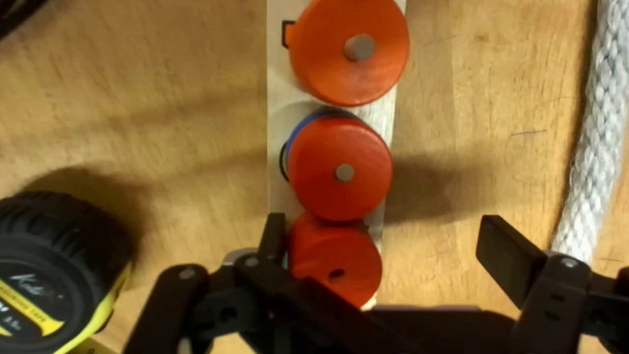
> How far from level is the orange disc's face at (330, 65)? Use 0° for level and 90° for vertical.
4 degrees.
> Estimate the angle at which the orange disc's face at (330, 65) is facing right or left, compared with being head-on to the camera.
Right by 6 degrees.
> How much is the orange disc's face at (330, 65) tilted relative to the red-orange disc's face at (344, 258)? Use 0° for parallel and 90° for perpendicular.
4 degrees.
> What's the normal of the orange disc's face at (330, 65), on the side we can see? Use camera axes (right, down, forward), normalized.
x=0.07, y=0.34, z=-0.94
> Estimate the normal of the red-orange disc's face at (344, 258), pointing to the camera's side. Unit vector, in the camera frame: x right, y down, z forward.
x=0.13, y=0.31, z=-0.94
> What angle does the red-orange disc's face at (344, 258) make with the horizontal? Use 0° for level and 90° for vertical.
1 degree.
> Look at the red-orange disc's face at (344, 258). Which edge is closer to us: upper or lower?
Upper.
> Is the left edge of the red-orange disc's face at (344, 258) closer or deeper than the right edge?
Closer.
